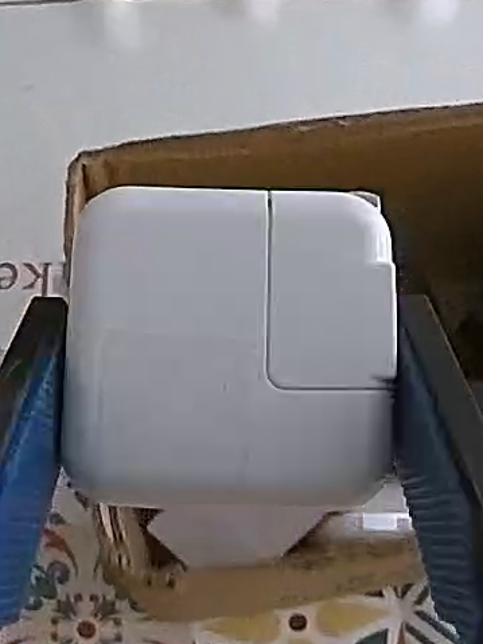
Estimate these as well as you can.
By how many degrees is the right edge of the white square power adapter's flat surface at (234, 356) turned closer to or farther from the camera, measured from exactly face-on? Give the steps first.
Normal (right, down, forward): [0.02, -0.16, -0.99]
Result: 0°
